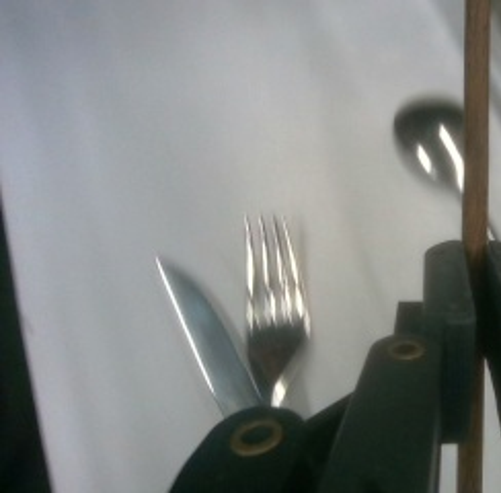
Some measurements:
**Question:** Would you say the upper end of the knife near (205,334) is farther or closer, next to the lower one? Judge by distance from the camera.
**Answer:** farther

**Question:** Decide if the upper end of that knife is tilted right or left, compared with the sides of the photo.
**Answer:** left

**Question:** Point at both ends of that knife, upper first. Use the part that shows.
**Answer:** (165,256) and (245,411)

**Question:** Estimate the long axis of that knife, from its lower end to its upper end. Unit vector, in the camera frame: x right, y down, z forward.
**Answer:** x=-0.42, y=-0.79, z=0.44

